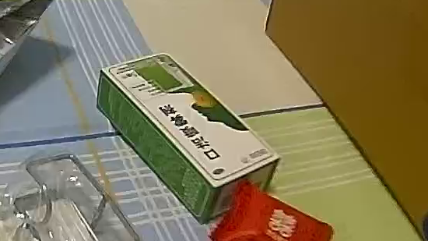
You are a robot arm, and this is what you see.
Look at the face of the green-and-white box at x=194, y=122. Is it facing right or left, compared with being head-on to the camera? Right.
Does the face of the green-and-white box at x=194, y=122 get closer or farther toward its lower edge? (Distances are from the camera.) Closer.
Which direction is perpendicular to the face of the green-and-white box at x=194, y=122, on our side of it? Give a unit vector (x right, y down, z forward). (0.25, -0.76, -0.60)
